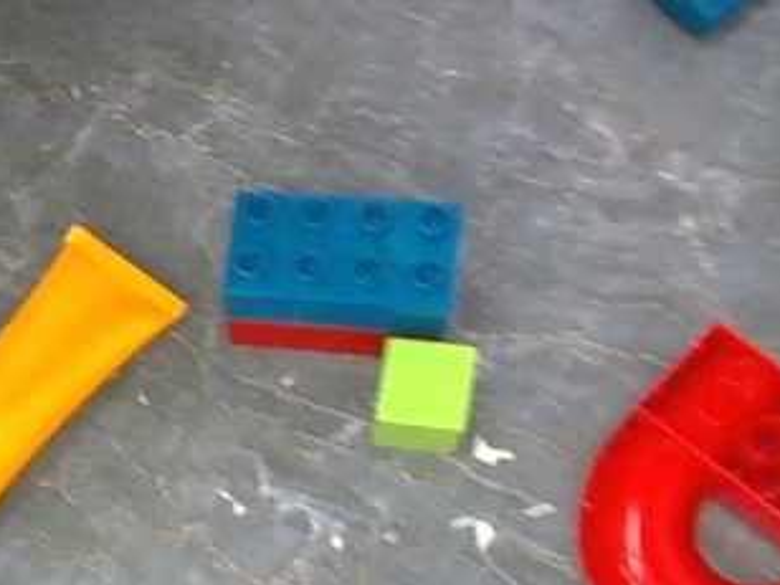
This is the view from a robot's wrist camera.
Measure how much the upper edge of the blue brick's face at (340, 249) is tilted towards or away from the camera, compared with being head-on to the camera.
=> 25° away.
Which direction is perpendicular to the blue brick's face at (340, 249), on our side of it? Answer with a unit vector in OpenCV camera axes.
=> x=0.06, y=-0.39, z=-0.92
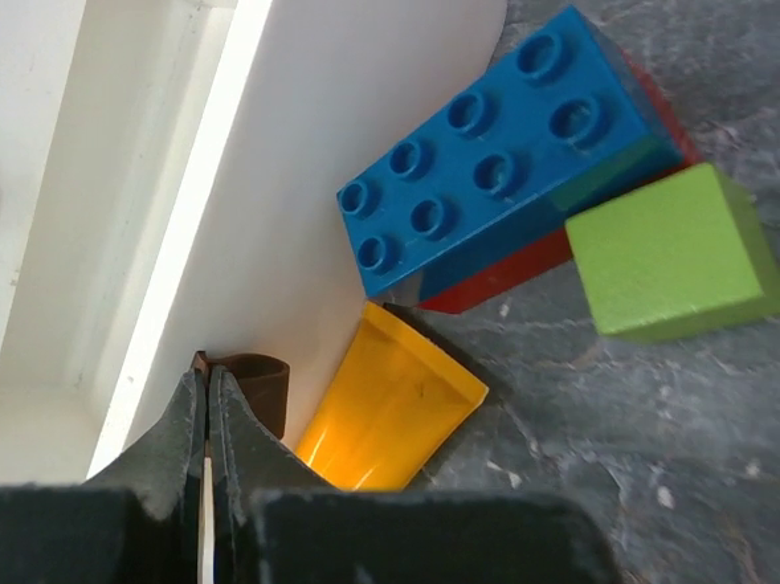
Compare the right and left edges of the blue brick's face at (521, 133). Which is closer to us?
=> Right.
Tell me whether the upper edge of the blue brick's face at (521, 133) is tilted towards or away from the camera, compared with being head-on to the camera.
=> Away.
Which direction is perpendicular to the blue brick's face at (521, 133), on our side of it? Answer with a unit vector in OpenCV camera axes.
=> x=-0.54, y=-0.10, z=-0.84
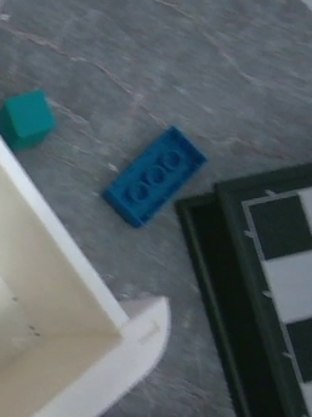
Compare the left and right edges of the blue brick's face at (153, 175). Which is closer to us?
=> Left.
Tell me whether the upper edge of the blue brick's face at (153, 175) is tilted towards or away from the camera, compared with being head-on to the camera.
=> Away.
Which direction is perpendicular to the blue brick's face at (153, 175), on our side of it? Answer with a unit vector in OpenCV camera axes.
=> x=0.51, y=-0.24, z=-0.82
